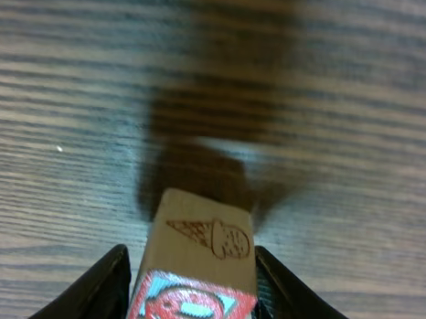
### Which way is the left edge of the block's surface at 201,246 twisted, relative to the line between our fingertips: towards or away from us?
Towards us.

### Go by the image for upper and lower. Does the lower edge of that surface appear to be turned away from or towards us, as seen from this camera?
Towards us.

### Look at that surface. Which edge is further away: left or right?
The right edge.

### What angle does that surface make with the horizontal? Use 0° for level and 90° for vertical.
89 degrees.

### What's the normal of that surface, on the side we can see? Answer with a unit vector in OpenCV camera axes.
x=0.33, y=-0.77, z=-0.55

